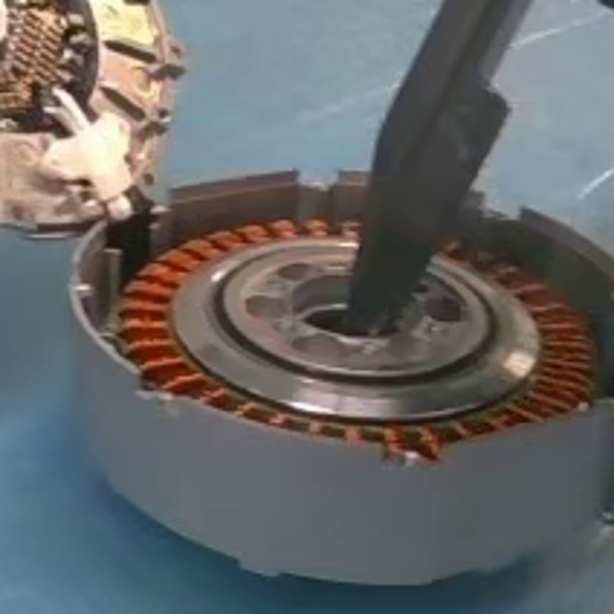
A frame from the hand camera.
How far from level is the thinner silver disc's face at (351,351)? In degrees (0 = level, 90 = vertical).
3°.
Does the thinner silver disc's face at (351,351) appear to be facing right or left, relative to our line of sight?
Right.
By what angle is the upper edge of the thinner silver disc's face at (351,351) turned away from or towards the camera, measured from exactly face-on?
52° away.
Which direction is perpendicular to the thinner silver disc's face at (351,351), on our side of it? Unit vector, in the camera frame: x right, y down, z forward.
x=0.08, y=-0.81, z=-0.58
